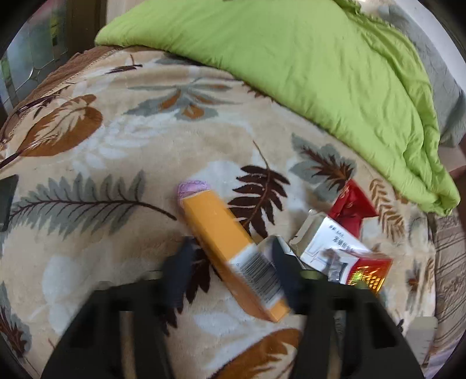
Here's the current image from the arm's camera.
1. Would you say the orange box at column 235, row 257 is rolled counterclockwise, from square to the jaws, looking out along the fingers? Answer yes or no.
yes
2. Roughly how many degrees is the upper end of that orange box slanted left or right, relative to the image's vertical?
left by 32°
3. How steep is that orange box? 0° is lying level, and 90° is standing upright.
6°
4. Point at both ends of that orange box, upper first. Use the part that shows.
column 195, row 190 and column 278, row 320
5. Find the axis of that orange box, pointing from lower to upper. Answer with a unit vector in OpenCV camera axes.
(-0.52, -0.84, 0.14)
